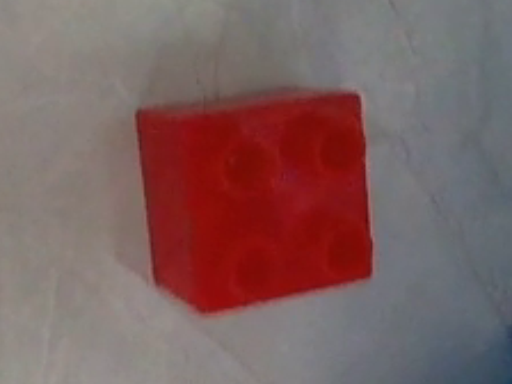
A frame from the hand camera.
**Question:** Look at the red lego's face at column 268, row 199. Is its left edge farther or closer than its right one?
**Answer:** Closer

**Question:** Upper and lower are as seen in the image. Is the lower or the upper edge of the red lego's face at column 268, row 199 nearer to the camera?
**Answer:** Upper

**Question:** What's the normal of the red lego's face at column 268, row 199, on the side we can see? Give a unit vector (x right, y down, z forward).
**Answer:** x=0.41, y=0.12, z=-0.90

